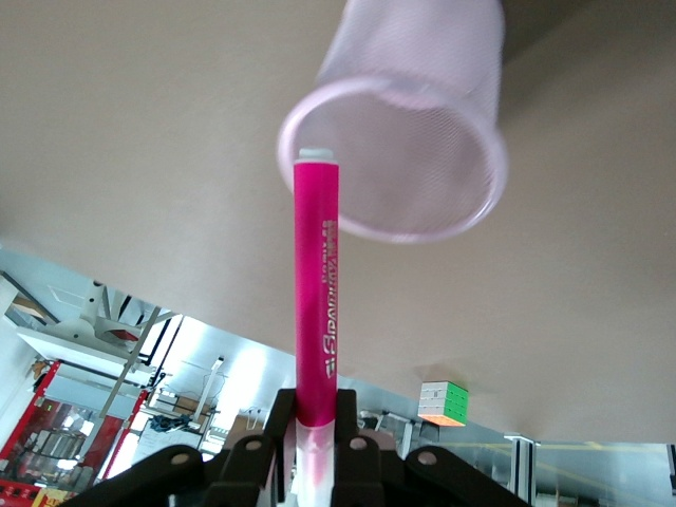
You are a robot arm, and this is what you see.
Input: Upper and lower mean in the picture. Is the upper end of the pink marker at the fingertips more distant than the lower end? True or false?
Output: False.
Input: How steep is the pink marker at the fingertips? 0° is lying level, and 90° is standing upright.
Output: 49 deg.
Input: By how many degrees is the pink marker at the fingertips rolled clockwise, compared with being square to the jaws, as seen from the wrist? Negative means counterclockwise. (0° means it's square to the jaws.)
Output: 2
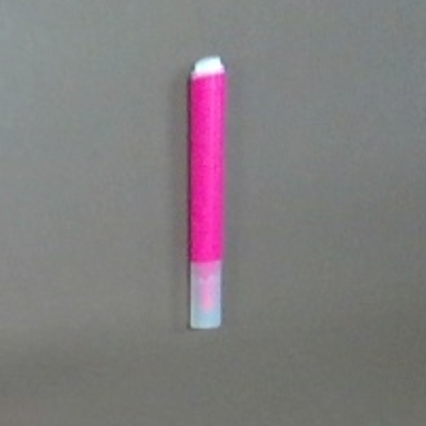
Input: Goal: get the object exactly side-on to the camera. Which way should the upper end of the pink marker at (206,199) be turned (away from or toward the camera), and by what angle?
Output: Turn it 7 deg away from the camera.
